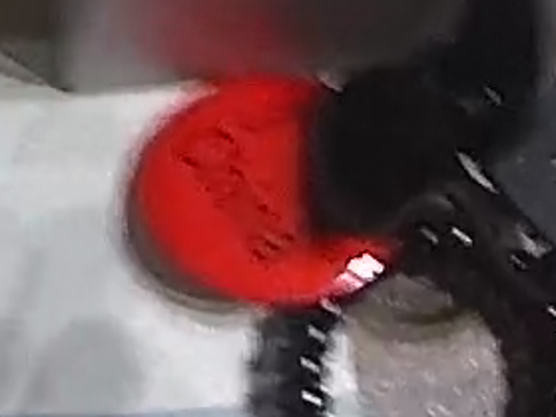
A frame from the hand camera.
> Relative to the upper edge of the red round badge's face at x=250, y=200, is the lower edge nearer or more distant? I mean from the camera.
nearer
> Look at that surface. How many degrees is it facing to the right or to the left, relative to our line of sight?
to the right by 4 deg
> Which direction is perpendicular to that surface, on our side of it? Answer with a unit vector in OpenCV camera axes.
[0.08, -0.41, -0.91]
